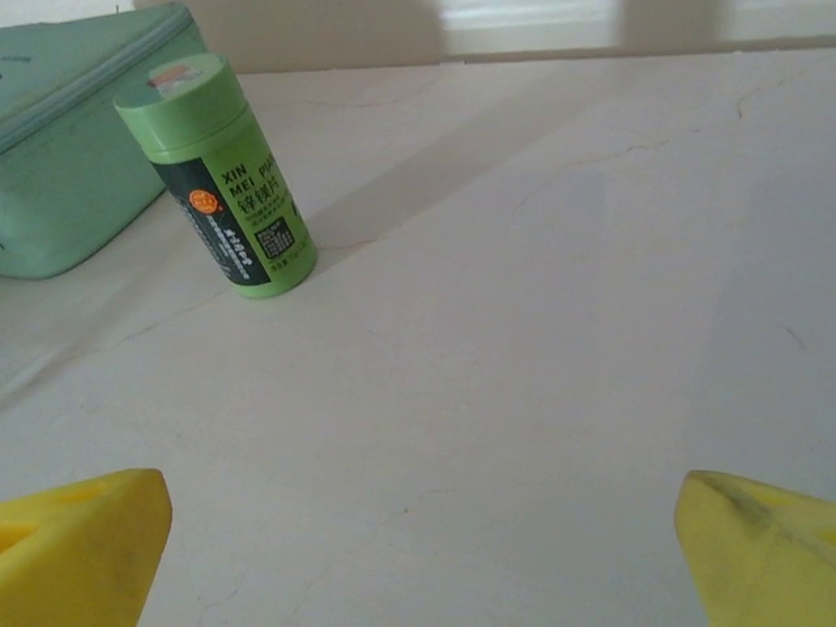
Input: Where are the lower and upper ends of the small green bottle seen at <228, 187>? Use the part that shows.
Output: <288, 289> and <158, 67>
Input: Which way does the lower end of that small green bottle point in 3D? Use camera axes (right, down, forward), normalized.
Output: [0.24, 0.67, 0.70]
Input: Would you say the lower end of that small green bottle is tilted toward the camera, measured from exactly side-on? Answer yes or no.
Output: no
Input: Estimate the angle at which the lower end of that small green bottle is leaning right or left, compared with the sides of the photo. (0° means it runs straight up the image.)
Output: 30° right
